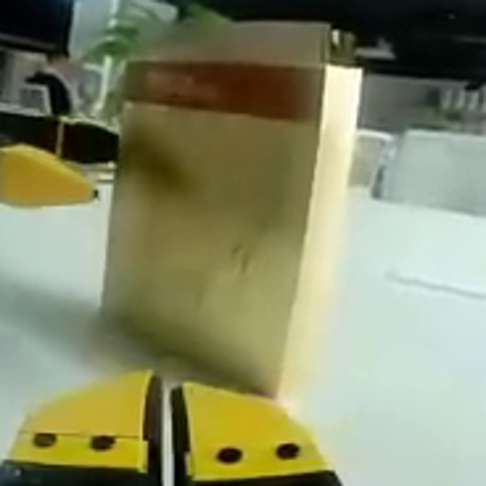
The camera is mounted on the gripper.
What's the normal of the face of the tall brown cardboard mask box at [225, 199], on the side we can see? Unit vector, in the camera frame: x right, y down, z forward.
(-0.54, 0.11, -0.83)

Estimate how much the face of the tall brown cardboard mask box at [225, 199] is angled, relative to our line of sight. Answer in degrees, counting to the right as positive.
-35

